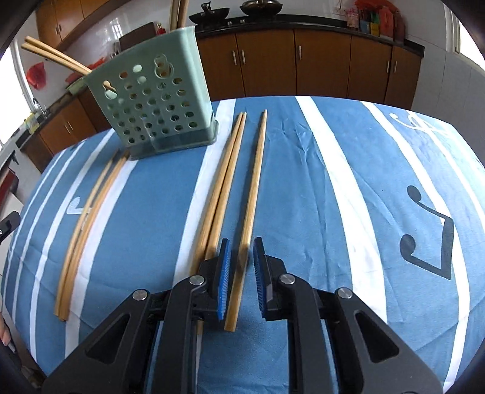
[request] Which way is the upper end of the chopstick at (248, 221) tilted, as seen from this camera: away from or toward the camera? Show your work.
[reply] Ends: upper (265, 109); lower (229, 331)
Axis, lower to upper (right, down, forward): [0.16, -0.80, 0.57]
Result: Away
